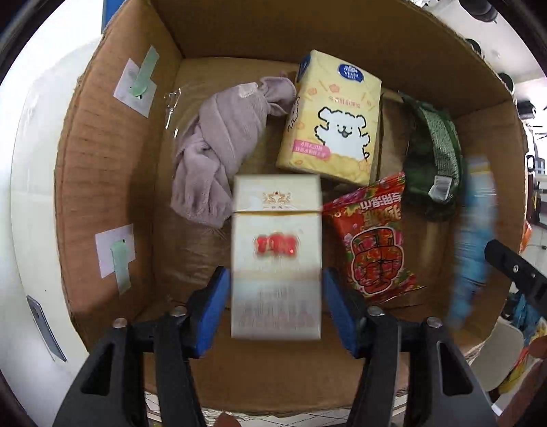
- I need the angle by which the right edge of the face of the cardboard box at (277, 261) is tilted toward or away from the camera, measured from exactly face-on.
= toward by 2°
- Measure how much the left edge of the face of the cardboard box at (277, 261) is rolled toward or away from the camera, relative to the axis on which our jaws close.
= away by 3°
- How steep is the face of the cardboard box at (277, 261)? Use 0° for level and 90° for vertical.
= 18°
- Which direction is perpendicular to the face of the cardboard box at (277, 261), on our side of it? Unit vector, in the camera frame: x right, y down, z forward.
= [-0.05, -0.18, -0.98]
